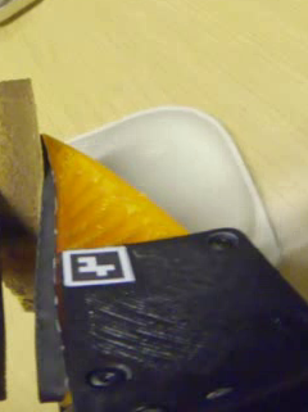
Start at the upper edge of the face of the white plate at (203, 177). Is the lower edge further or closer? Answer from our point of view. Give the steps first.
Normal (right, down, forward): x=-0.35, y=-0.19, z=-0.92
Result: Closer
